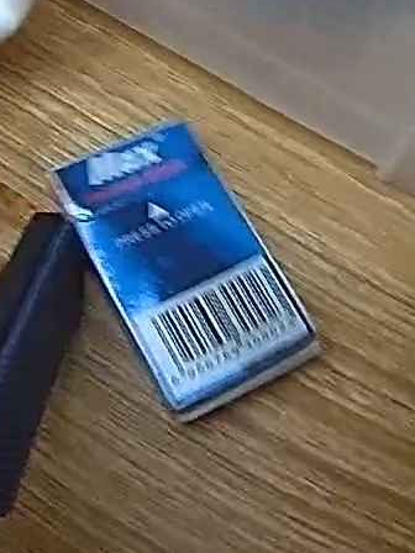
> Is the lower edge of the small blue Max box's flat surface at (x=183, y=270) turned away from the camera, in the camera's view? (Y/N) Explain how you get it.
Normal (right, down, forward): x=0.12, y=-0.34, z=-0.93
Result: N
